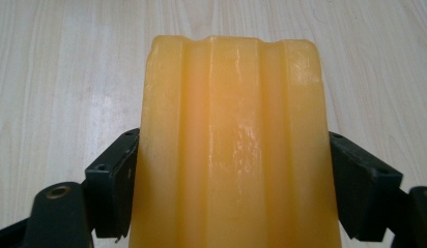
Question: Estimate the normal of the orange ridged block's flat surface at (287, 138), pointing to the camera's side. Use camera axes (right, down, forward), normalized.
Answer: [0.04, -0.20, -0.98]

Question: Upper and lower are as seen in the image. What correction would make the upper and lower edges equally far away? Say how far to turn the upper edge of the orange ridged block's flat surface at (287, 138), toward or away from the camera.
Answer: turn it 9° toward the camera

